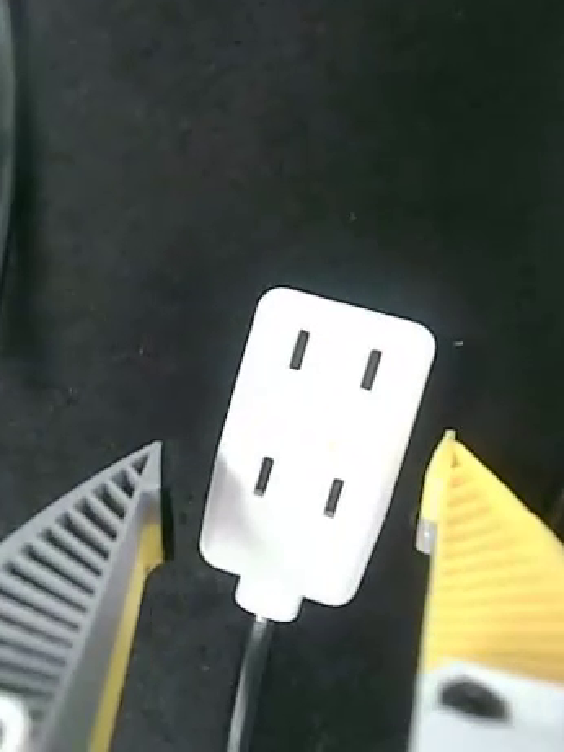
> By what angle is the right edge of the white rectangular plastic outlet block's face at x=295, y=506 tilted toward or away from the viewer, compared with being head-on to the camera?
5 degrees away from the viewer.
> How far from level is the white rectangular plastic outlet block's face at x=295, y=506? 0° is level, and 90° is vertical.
5 degrees.
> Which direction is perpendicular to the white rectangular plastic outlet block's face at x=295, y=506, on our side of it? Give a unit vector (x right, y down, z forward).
[0.06, -0.01, -1.00]
